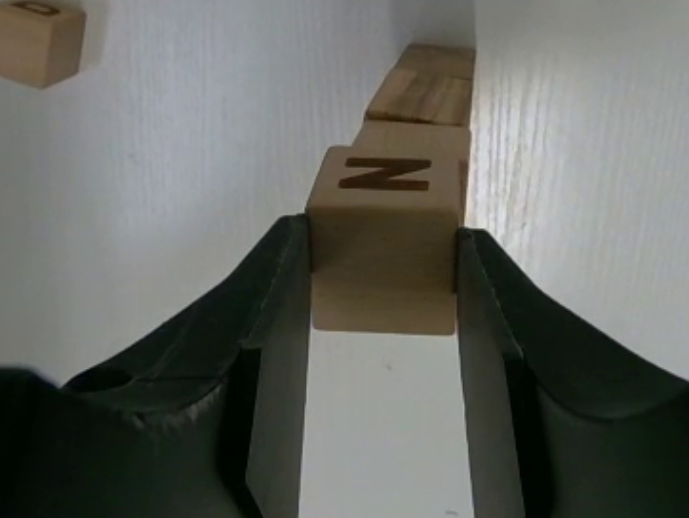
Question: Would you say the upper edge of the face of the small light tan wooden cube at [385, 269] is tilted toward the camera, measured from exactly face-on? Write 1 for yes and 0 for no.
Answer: 1

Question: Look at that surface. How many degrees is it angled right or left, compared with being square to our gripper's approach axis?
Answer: 4° left.

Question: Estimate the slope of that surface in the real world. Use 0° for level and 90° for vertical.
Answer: 8°.

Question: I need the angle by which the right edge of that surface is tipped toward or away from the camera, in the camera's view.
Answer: 5° toward.

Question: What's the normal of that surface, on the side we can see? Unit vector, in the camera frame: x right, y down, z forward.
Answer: [-0.12, 0.55, -0.83]

